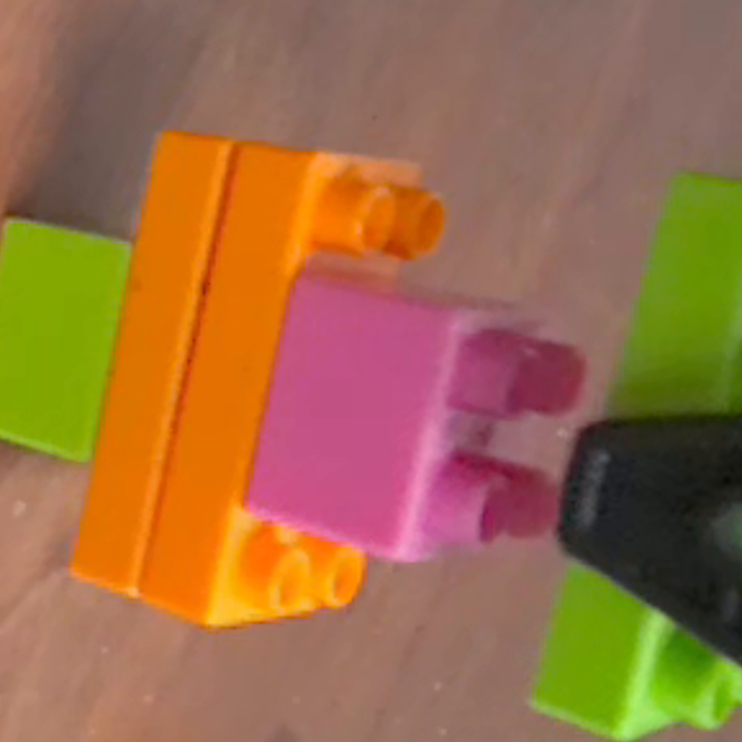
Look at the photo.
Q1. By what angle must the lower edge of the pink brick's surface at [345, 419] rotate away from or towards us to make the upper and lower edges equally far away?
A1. turn it 5 degrees towards us

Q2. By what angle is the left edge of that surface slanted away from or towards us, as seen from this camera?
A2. 7 degrees away

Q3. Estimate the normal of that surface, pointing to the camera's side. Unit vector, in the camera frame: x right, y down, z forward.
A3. (-0.11, 0.07, -0.99)

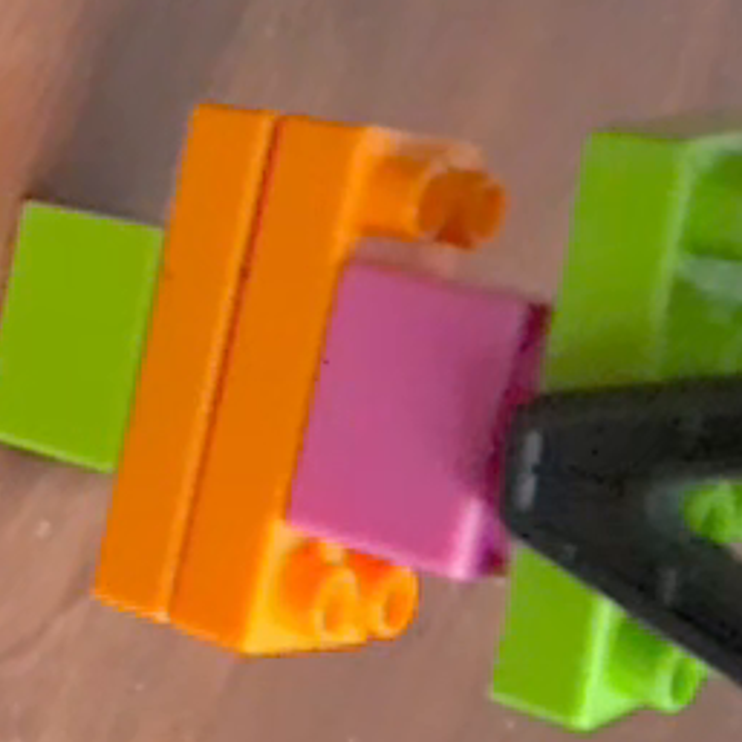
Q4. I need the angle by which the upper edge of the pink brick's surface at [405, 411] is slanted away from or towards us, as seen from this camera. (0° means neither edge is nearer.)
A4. 6 degrees towards

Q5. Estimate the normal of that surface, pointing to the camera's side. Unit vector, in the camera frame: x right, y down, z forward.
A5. (-0.02, 0.10, -1.00)

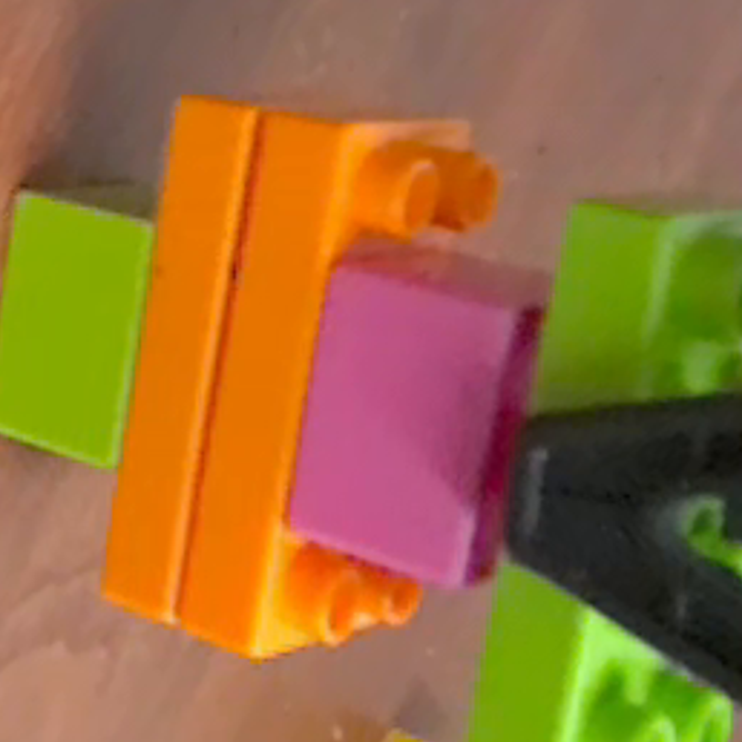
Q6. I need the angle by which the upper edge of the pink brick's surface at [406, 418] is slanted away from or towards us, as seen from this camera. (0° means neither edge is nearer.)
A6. 15 degrees towards

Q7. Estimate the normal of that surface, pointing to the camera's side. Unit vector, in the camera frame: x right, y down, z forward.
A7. (0.13, 0.24, -0.96)

